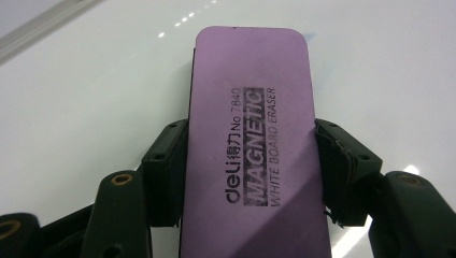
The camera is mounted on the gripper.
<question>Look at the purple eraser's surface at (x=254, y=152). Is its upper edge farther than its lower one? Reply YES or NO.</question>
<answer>YES</answer>
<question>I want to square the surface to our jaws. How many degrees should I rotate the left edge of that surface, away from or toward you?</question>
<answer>turn it away from me by 1°</answer>
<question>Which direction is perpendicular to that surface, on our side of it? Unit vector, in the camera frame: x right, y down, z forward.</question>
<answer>x=0.02, y=-0.31, z=-0.95</answer>
